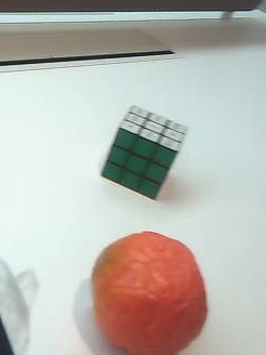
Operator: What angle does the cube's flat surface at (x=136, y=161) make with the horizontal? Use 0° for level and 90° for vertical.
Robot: 89°
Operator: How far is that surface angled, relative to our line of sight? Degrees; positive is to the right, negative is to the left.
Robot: -14
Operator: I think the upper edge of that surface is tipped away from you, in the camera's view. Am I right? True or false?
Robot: False
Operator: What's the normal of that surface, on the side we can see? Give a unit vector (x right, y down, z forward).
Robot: (-0.22, 0.49, -0.85)
